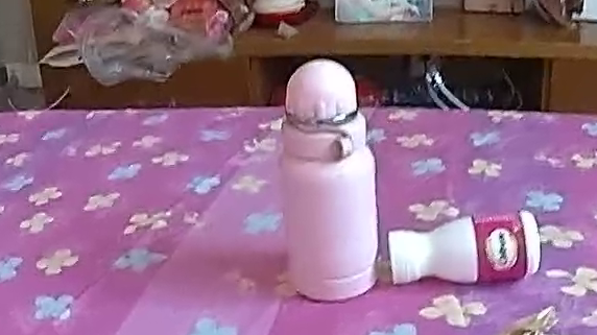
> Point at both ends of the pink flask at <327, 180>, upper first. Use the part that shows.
<326, 59> and <331, 300>
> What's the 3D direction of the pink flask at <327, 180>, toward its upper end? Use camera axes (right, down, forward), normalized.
(-0.04, -0.95, -0.31)
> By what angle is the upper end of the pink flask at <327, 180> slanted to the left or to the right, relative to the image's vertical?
To the left by 1 degree.
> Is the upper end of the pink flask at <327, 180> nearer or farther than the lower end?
Nearer.
